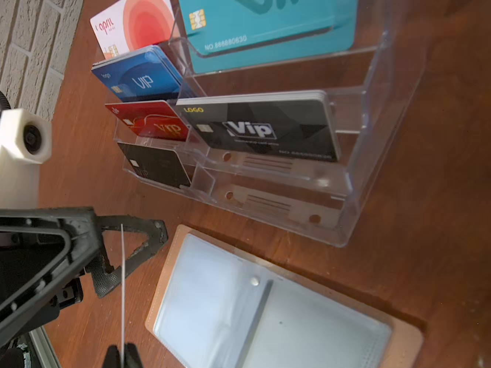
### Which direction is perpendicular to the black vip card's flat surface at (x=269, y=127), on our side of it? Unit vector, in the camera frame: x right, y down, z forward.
[-0.40, 0.87, -0.29]

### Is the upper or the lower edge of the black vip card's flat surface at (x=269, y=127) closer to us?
upper

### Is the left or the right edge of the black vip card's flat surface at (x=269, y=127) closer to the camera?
right

